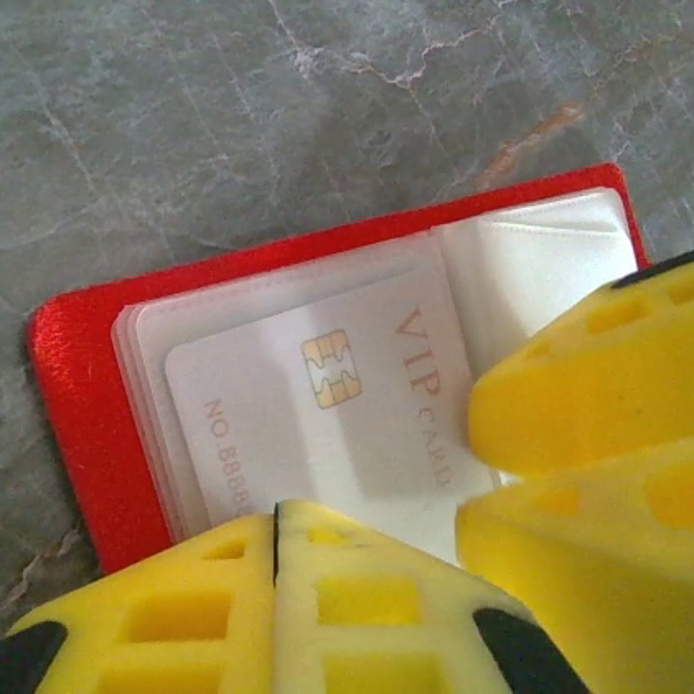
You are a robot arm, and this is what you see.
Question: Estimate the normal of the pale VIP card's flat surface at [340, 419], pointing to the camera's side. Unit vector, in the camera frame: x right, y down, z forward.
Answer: [0.53, -0.08, -0.85]

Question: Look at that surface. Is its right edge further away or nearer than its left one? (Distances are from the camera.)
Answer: Further away

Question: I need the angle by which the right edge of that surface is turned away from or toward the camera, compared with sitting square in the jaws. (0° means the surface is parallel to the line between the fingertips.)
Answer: Away by 27 degrees

